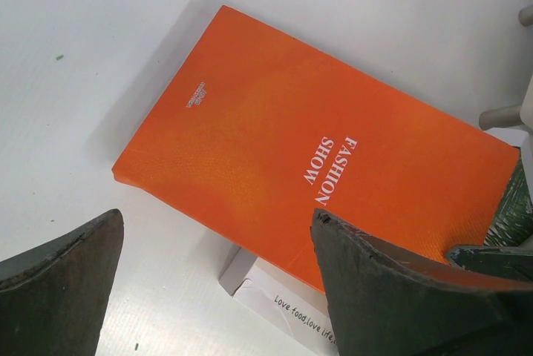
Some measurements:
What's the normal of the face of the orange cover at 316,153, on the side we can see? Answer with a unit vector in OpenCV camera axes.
x=0.12, y=-0.23, z=-0.97

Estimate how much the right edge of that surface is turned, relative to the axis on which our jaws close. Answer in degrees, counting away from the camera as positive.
-1

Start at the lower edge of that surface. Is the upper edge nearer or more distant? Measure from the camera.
more distant

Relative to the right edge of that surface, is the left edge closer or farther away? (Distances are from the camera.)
closer

